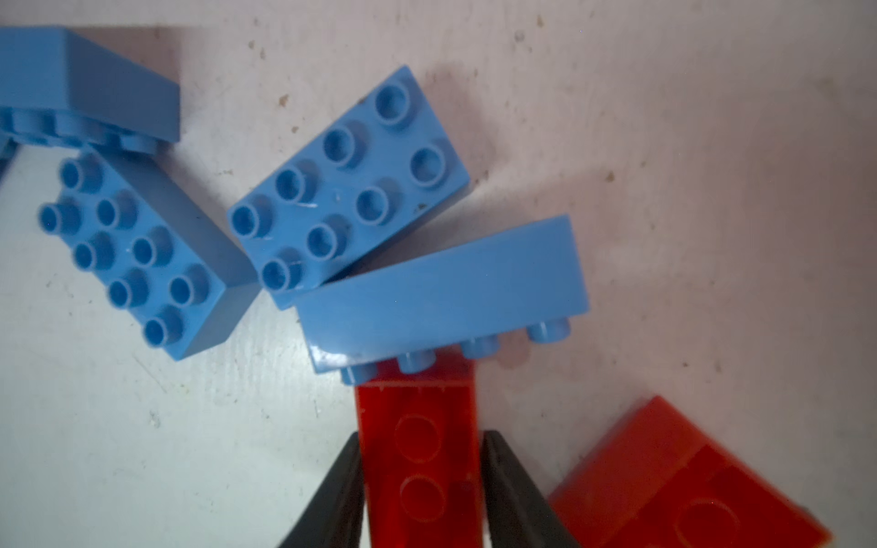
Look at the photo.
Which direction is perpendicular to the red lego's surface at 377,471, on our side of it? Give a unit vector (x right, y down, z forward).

x=0.05, y=0.04, z=-1.00

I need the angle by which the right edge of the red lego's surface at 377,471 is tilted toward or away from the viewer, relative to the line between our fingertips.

toward by 1 degree

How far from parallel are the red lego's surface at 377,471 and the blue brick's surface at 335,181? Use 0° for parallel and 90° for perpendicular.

11 degrees

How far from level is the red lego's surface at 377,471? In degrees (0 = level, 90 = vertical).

11 degrees

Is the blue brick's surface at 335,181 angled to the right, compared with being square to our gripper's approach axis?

no

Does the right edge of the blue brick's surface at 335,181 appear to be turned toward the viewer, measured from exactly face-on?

yes

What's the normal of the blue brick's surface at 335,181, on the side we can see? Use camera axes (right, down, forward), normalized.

x=-0.13, y=0.11, z=-0.98

